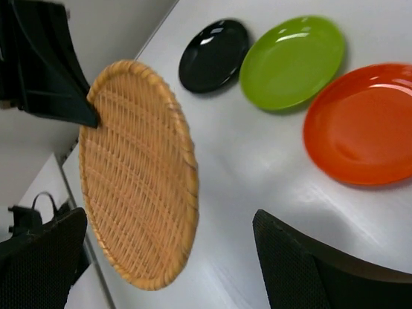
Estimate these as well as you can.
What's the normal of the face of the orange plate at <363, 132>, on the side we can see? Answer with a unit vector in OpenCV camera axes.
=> [-0.54, -0.34, -0.77]
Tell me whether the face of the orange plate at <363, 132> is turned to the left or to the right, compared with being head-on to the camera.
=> To the left
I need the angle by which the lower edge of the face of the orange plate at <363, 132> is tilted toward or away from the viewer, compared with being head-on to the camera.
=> 24 degrees toward the viewer
